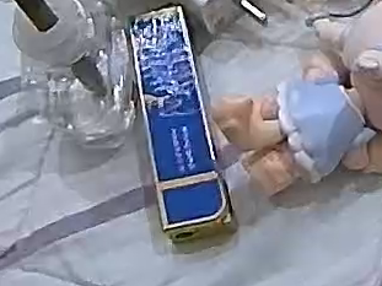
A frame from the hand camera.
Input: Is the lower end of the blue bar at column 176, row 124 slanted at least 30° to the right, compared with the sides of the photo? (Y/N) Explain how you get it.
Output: Ends: lower column 204, row 237; upper column 150, row 9
Result: N
